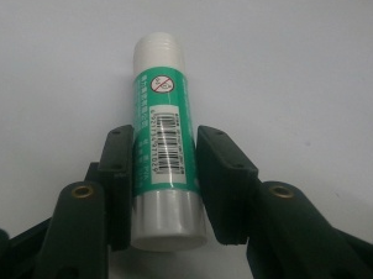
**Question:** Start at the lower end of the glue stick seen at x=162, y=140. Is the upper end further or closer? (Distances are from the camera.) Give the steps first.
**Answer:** Ends: upper x=158, y=32; lower x=166, y=251
Axis, lower to upper (right, down, forward): x=-0.08, y=-0.87, z=0.49
Result: further

